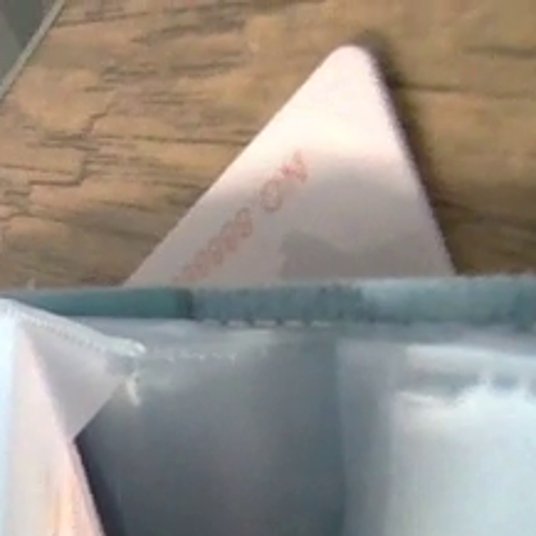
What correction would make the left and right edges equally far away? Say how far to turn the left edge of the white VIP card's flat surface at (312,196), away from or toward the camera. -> Turn it 47° toward the camera
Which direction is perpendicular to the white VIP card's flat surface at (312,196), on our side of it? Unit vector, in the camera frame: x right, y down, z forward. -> x=-0.75, y=-0.05, z=-0.66
